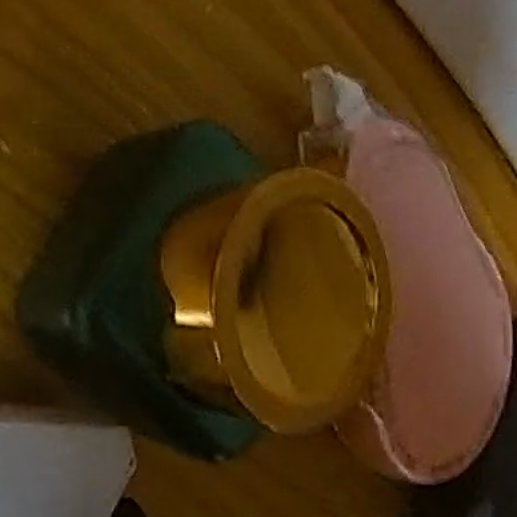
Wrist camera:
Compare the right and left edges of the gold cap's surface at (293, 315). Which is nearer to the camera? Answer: Left
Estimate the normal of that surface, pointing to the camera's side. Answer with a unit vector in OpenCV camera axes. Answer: x=0.61, y=-0.01, z=-0.79
